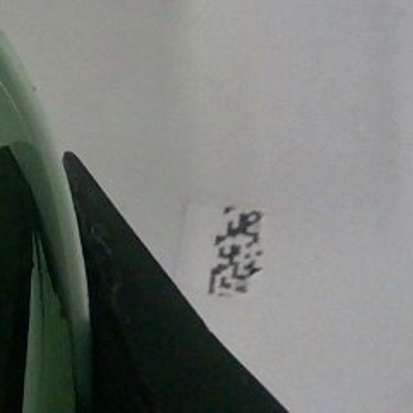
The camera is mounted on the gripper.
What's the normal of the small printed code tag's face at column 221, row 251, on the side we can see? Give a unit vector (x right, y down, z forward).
x=0.41, y=-0.09, z=-0.91
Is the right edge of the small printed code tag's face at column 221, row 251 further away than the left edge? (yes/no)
yes
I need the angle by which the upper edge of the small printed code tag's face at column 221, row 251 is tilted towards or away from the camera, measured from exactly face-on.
2 degrees away from the camera
